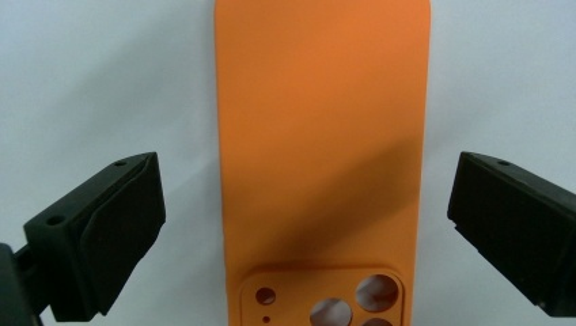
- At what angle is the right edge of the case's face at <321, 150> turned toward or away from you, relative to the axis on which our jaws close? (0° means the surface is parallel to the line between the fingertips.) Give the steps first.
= Normal (right, down, forward): [0.02, 0.18, -0.98]
Line between the fingertips: [1.00, 0.00, 0.00]
Result: 1° away
